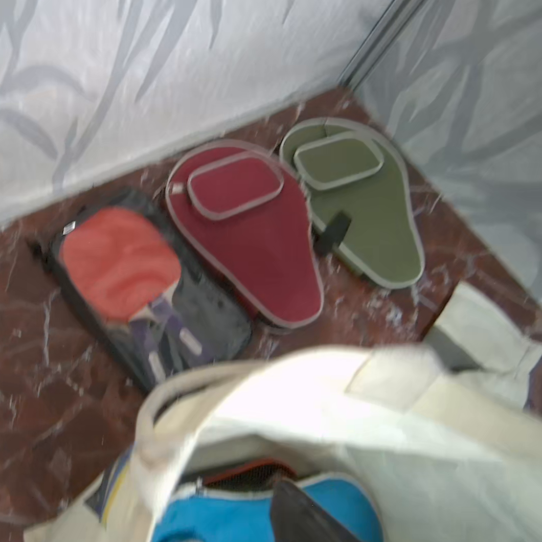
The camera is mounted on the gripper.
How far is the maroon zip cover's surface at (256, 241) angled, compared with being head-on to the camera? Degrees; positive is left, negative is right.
-22
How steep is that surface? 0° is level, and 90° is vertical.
7°
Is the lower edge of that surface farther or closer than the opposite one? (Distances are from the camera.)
closer
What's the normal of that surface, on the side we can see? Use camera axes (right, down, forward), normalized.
x=0.37, y=-0.37, z=-0.85
